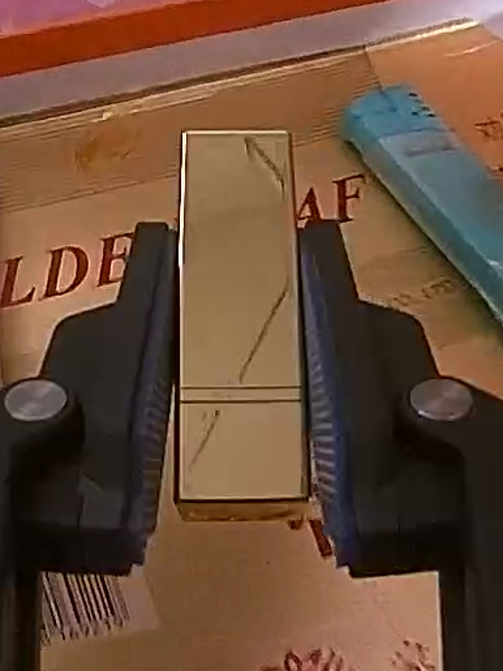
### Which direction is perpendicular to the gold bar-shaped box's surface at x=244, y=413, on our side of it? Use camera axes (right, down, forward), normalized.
(0.09, -0.20, -0.98)

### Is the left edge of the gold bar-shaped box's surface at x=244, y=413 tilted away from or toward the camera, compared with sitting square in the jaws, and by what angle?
3 deg toward

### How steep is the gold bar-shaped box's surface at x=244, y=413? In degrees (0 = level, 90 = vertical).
5 deg

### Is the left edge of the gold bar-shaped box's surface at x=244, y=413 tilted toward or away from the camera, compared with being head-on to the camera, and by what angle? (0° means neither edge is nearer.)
5 deg toward

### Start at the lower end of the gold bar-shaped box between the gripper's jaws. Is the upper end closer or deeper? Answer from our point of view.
Deeper

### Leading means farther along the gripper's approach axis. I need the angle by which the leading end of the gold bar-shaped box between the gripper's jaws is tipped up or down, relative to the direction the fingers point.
38 deg up

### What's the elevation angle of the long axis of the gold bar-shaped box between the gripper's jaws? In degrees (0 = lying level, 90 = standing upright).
1 deg

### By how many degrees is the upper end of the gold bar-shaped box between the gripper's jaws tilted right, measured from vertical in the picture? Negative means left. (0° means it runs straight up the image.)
-1

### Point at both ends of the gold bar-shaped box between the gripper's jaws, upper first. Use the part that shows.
x=237, y=131 and x=241, y=519

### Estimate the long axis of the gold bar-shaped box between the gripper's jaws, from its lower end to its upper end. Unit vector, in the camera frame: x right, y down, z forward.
(-0.02, -0.97, 0.26)

